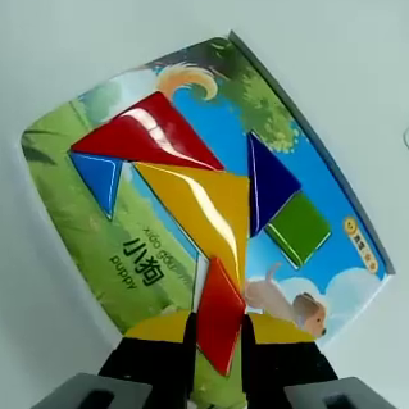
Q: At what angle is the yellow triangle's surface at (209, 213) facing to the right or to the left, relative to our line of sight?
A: 11° right
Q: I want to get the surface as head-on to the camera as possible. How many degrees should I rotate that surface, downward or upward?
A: turn it 8° down
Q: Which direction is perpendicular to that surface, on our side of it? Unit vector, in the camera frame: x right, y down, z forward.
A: (0.16, -0.17, -0.97)
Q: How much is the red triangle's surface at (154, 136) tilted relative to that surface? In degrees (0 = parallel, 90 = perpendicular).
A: 1°
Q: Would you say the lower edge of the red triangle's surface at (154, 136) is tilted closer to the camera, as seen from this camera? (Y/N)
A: Y
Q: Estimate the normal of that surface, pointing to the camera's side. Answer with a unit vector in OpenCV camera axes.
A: (0.16, -0.18, -0.97)
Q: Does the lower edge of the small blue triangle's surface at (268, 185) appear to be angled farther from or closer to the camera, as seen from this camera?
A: closer
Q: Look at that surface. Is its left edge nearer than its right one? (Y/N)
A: Y
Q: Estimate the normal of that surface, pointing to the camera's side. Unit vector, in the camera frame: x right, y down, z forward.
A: (0.15, -0.17, -0.97)
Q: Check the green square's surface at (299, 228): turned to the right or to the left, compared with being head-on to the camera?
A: right
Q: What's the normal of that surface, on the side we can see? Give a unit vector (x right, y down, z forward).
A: (0.16, -0.16, -0.97)
